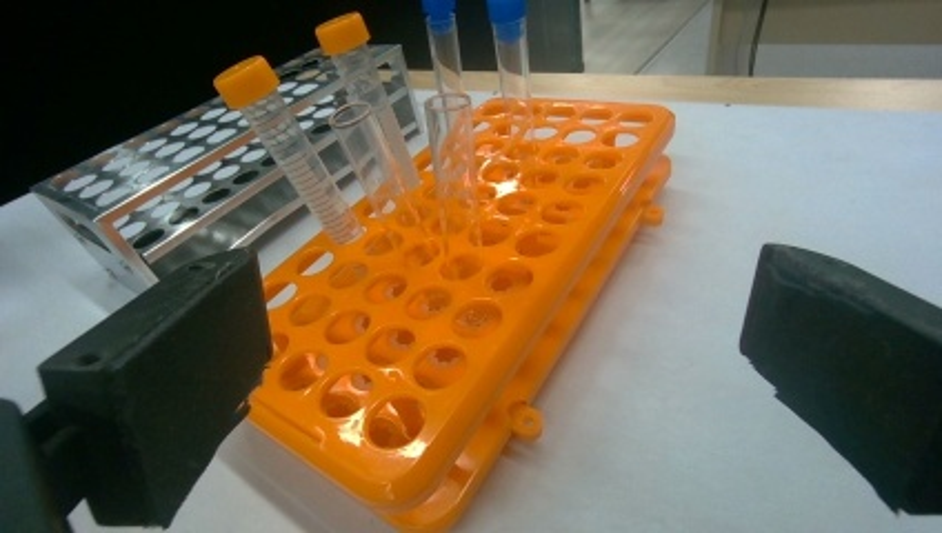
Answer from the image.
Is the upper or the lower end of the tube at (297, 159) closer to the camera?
upper
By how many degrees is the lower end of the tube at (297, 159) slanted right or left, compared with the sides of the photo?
right by 33°
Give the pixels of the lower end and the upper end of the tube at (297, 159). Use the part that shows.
(351, 241) and (236, 65)
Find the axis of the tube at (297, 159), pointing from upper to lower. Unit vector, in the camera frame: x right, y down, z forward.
[0.31, 0.68, 0.66]
